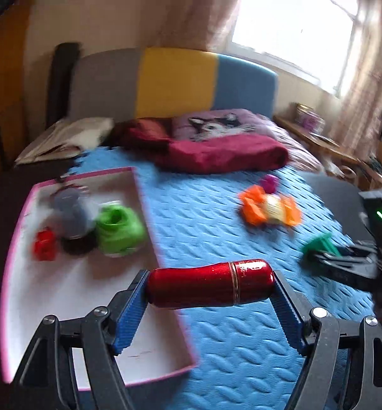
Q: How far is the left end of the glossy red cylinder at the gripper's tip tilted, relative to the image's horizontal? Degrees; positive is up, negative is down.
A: -7
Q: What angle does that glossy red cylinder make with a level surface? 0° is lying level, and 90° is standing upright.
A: 13°.
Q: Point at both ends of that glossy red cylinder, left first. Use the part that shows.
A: <146, 291> and <273, 276>
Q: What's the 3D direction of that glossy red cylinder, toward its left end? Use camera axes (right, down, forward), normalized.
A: (-1.00, 0.10, 0.01)
